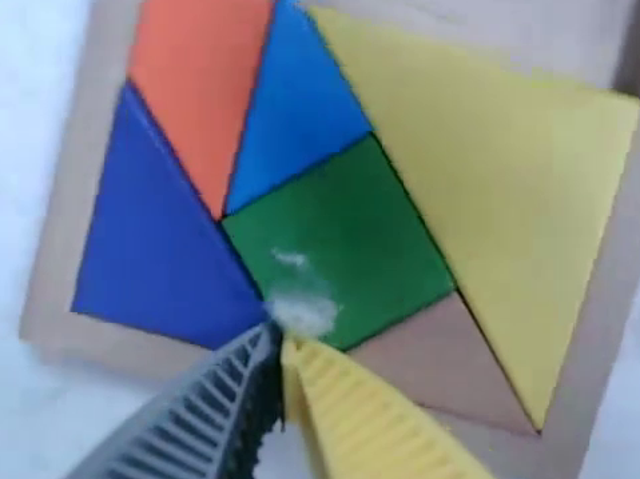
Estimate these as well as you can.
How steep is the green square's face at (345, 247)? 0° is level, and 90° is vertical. 1°
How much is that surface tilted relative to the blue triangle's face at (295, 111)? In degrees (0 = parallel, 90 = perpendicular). 2°
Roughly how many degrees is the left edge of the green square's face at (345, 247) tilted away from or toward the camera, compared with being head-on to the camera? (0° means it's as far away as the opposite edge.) away from the camera by 1°
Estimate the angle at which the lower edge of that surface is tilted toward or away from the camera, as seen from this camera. away from the camera by 5°
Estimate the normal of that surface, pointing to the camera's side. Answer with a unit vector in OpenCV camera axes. (-0.06, 0.07, -1.00)
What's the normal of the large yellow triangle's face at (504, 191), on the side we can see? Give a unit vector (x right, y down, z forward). (-0.04, 0.06, -1.00)
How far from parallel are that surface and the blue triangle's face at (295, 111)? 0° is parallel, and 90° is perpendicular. 2°
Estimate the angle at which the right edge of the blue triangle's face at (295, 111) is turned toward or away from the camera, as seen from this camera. toward the camera by 7°
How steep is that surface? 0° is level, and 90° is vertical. 1°
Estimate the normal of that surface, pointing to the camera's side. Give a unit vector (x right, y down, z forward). (-0.08, 0.05, -1.00)
